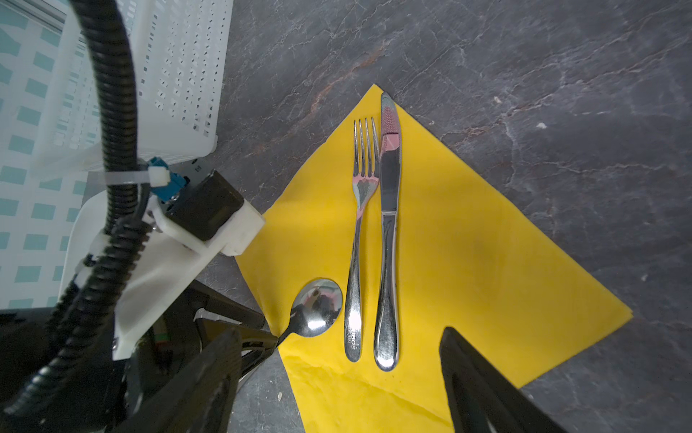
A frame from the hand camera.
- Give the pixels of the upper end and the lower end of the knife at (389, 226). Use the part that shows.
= (392, 92) and (386, 371)
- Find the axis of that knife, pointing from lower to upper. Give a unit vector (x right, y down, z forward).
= [0.05, -0.99, 0.14]
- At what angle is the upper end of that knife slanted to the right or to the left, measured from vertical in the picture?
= Right by 1 degree.
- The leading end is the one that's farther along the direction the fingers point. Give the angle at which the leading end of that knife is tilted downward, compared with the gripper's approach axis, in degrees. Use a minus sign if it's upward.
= -53
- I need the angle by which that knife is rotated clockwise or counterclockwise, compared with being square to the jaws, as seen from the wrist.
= CW by 4 degrees.
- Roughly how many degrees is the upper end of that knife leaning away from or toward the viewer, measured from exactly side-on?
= Away by 8 degrees.
